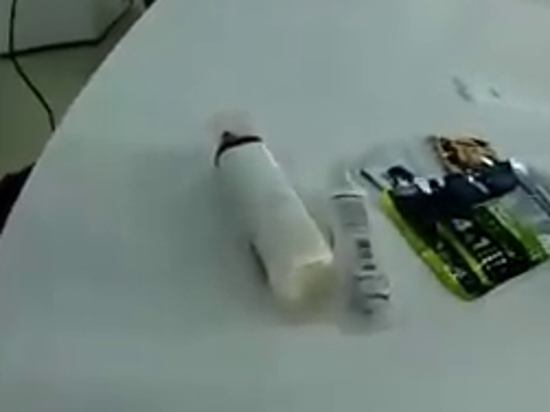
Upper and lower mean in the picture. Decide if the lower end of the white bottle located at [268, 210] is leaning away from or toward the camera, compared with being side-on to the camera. toward the camera
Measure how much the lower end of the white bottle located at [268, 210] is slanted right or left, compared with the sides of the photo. 28 degrees right
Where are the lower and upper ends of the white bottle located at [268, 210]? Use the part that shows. [318, 297] and [223, 121]
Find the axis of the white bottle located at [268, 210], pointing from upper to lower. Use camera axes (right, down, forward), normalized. x=0.39, y=0.65, z=-0.66
